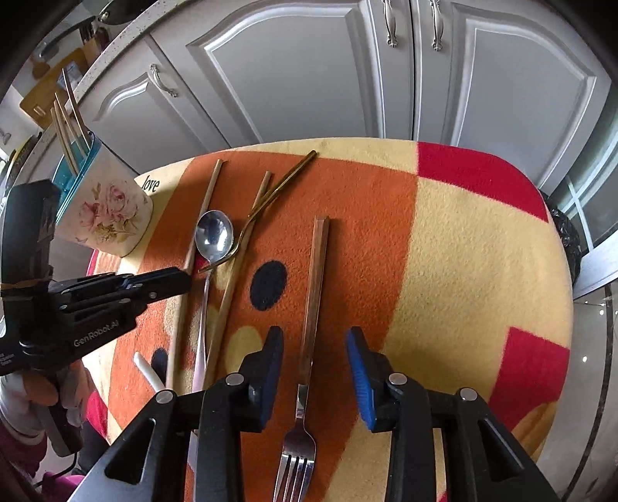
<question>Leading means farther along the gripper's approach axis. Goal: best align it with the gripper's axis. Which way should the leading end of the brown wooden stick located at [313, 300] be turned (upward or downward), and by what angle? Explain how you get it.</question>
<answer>Ends: upper [322, 216]; lower [303, 384]
Axis, lower to upper (right, down, forward): (0.12, -0.92, 0.36)
Fingers: (0.01, -0.16, 0.99)
Result: turn it 59 degrees downward</answer>
